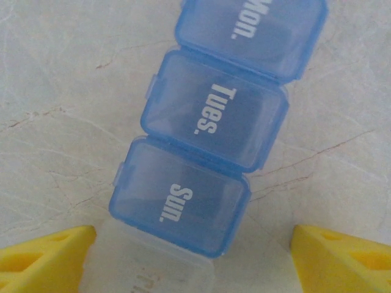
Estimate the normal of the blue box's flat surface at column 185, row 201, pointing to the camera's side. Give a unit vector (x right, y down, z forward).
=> (0.08, 0.04, -1.00)
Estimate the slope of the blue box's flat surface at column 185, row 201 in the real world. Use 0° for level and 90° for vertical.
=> 8°.
